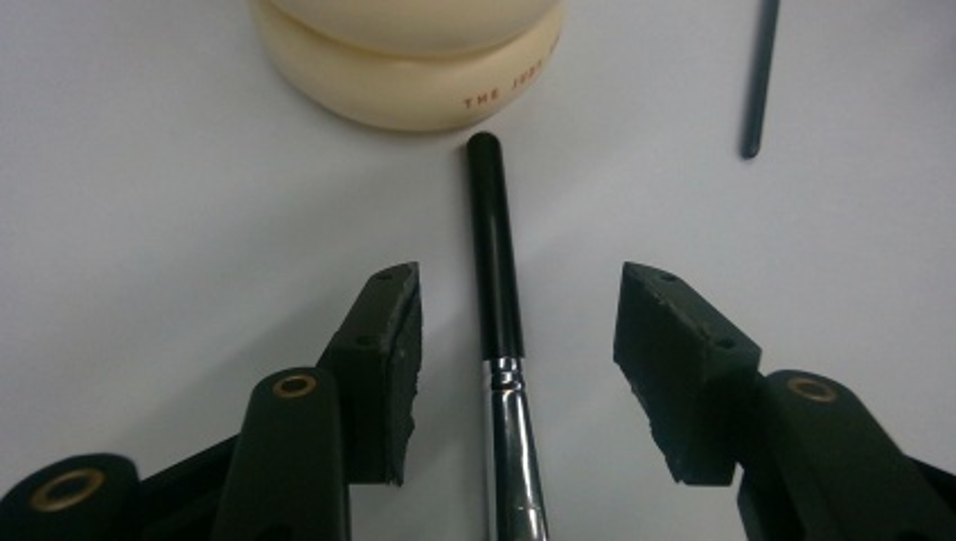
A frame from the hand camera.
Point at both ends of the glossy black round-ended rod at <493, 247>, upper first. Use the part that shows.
<483, 133> and <503, 358>
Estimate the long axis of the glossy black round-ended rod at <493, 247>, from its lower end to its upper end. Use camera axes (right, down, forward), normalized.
[-0.07, -0.95, 0.30]
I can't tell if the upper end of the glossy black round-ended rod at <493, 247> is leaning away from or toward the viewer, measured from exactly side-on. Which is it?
away from the viewer
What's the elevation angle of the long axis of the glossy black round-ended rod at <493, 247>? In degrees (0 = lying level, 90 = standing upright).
2°
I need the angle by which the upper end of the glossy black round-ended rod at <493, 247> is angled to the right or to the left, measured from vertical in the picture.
to the left by 5°
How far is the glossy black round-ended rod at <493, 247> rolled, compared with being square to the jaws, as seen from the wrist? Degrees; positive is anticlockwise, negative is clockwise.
5
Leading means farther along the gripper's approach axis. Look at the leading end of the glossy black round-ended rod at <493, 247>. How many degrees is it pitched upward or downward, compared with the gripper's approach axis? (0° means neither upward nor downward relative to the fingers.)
upward by 55°
